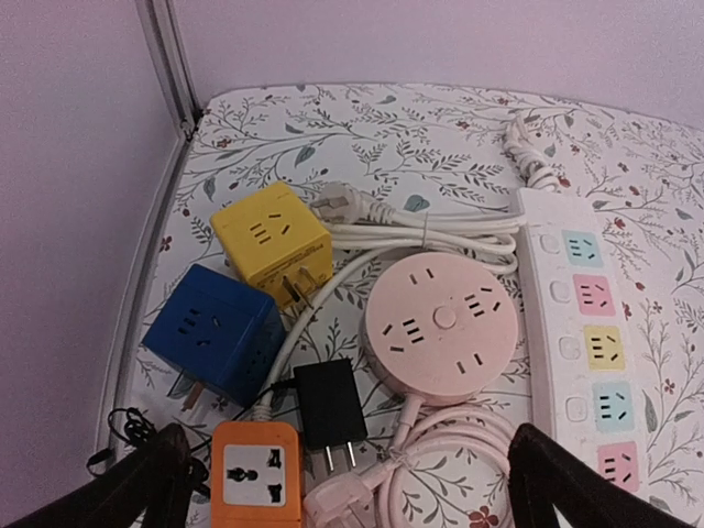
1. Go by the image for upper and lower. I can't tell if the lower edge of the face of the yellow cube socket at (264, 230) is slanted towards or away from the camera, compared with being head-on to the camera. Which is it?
Towards.
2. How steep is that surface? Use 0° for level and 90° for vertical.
0 degrees.
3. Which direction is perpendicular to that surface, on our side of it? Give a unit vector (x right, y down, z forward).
[0.02, -0.54, -0.84]
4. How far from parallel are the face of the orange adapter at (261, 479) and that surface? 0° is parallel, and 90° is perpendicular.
0 degrees.
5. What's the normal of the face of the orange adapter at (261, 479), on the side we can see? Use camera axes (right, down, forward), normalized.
[0.02, -0.54, -0.84]
